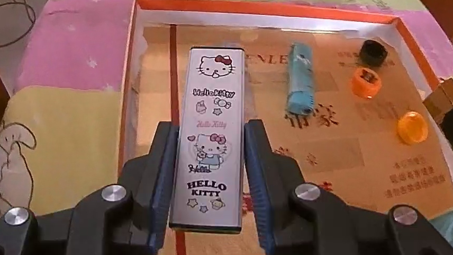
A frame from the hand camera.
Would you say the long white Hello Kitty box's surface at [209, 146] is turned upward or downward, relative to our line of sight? upward
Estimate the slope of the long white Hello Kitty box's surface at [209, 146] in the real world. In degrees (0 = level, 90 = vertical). 11°
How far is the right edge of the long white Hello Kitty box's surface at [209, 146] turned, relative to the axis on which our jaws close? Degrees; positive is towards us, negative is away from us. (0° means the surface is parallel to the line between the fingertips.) 0
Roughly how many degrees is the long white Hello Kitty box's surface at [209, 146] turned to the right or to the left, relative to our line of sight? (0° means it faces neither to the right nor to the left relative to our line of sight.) 0°
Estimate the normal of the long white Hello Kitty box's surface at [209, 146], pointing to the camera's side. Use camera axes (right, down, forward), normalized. [0.05, -0.41, -0.91]
